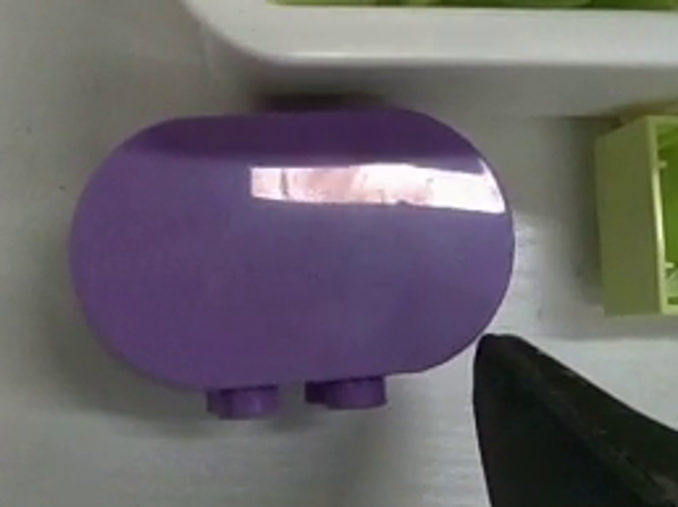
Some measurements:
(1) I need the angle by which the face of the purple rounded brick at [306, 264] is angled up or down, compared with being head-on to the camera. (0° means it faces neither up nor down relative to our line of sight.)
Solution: 3 degrees up
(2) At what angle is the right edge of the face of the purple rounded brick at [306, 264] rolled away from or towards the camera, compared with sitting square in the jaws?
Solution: 7 degrees away from the camera
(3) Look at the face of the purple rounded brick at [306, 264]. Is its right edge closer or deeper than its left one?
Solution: Deeper
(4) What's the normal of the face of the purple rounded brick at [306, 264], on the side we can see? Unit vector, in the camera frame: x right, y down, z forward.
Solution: x=0.19, y=-0.07, z=-0.98
